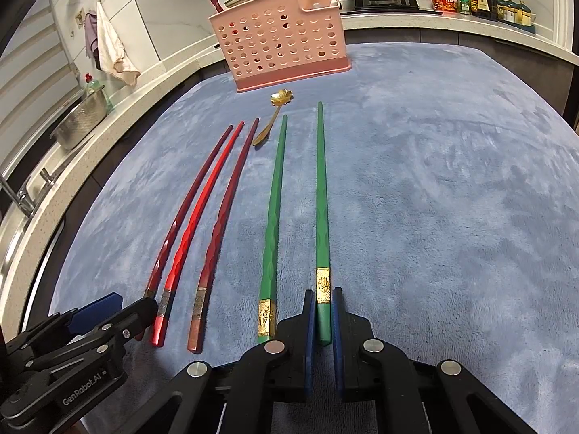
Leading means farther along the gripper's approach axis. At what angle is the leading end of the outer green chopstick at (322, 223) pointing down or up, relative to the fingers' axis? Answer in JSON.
{"direction": "up", "degrees": 40}
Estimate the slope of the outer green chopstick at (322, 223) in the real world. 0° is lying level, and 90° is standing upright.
1 degree
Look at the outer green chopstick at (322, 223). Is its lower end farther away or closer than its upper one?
Closer
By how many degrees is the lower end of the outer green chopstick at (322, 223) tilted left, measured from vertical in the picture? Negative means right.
-1
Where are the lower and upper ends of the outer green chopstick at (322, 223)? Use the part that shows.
(324, 345) and (320, 101)
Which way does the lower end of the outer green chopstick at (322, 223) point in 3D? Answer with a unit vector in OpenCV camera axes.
(-0.06, 0.77, -0.64)
